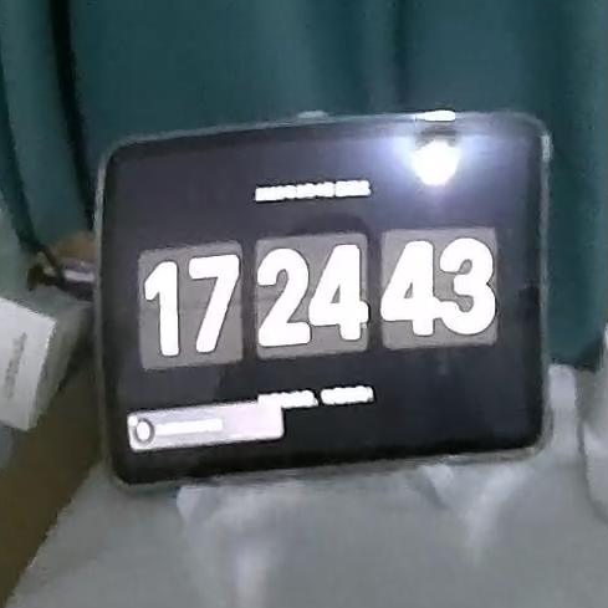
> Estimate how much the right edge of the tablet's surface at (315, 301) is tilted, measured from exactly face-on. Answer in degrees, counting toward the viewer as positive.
7
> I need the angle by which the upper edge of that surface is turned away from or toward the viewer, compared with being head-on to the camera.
1 deg away.
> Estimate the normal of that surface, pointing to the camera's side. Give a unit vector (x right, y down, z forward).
[-0.14, -0.02, -0.99]
